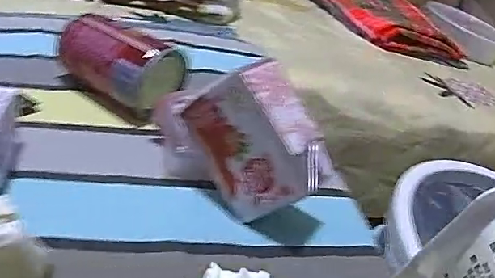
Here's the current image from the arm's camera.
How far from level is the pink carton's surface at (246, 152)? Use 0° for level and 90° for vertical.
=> 89°
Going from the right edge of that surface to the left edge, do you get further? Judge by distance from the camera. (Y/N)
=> Y
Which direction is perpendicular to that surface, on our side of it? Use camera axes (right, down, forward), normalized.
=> (-0.54, 0.30, -0.79)
